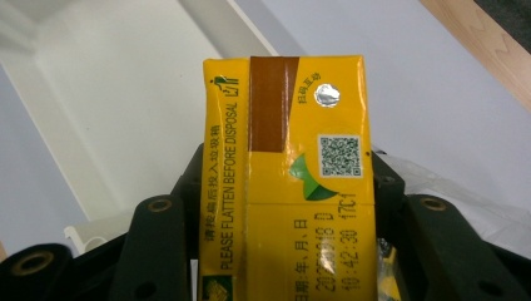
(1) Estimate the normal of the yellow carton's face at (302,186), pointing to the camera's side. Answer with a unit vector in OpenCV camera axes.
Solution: x=-0.03, y=-0.16, z=-0.99
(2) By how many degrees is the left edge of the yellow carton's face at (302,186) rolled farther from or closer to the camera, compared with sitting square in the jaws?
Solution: 2 degrees farther from the camera
